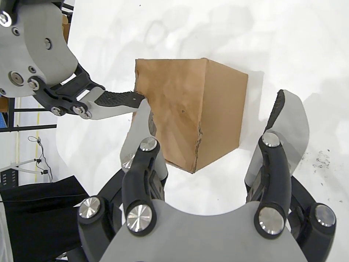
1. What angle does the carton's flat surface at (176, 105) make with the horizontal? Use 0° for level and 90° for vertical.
4 deg
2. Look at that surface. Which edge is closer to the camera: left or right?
right
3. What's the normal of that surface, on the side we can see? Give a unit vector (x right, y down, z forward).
(-0.73, 0.19, -0.66)
